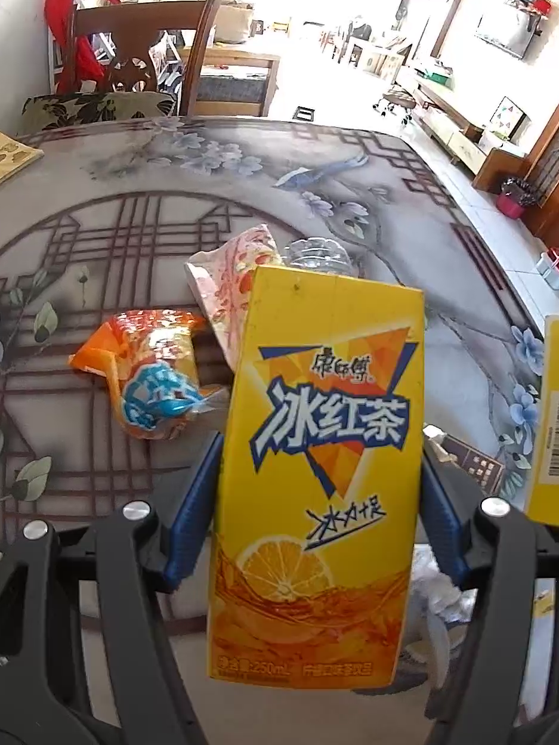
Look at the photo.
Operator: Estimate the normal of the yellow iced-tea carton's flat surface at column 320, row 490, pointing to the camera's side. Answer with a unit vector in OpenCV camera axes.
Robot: [0.03, -0.24, -0.97]
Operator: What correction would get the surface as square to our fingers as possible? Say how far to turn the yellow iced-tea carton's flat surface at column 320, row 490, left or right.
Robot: Turn it 7° left
